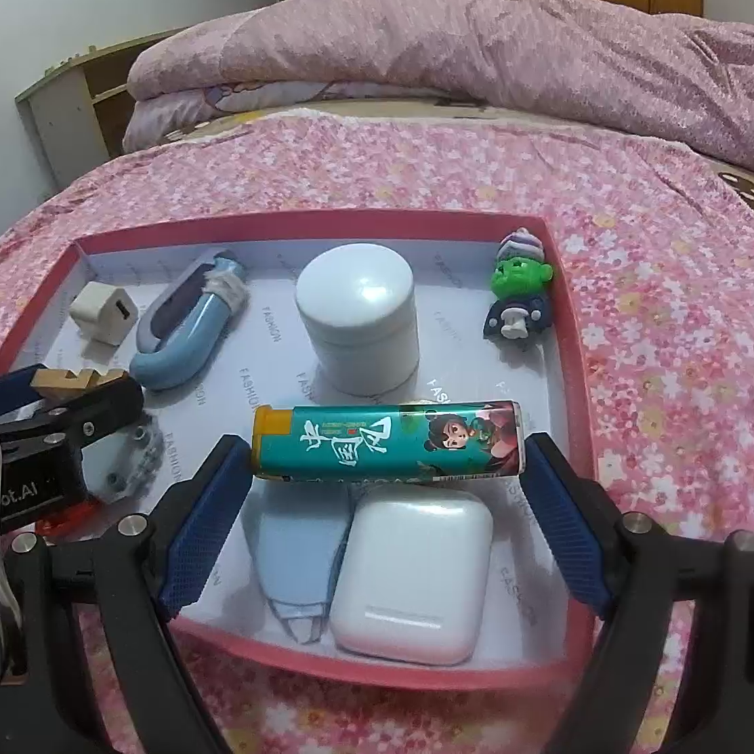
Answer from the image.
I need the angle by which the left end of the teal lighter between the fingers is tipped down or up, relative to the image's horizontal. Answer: down by 1°
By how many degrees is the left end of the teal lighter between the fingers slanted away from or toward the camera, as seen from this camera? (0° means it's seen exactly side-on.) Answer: away by 5°
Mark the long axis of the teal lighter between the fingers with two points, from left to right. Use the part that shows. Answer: <252, 444> and <523, 438>
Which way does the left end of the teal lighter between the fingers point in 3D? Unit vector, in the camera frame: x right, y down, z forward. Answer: [-0.99, 0.03, 0.11]
